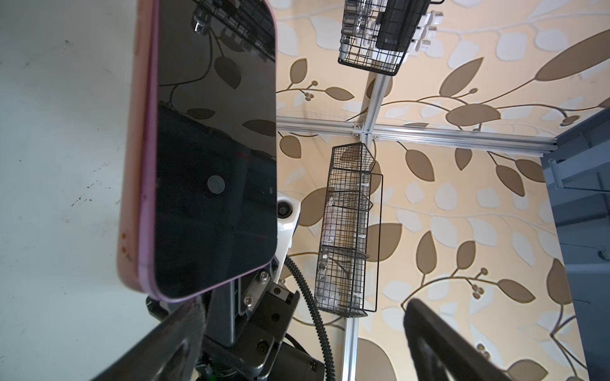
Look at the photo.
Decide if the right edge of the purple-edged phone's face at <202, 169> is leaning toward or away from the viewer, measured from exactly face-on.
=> Away.
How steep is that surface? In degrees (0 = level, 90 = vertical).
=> 24 deg.
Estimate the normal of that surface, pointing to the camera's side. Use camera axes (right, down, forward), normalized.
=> (0.86, -0.06, -0.50)
